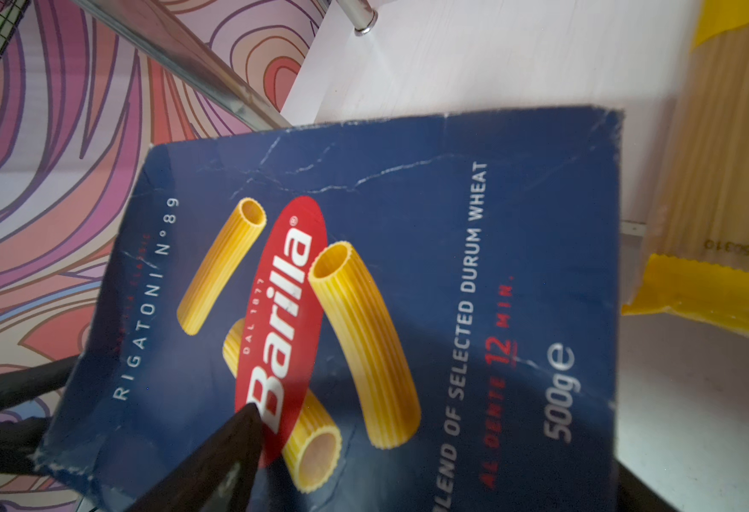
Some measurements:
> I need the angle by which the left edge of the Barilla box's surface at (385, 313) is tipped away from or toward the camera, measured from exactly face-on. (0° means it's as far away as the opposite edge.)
26 degrees away
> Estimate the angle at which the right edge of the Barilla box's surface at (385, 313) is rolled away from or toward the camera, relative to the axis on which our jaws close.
25 degrees toward
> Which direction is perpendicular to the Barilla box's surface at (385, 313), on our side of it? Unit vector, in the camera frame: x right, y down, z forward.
(-0.47, -0.23, -0.85)
